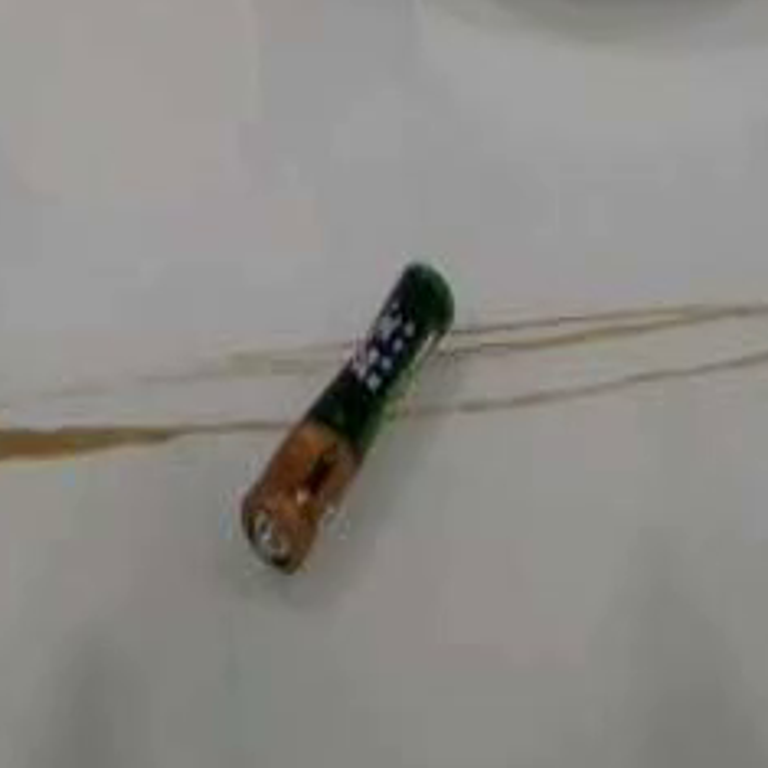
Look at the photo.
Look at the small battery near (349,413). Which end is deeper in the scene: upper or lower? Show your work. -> Ends: upper (440,274); lower (257,552)
Axis, lower to upper (right, down, forward): (0.55, -0.63, 0.55)
Result: the upper end
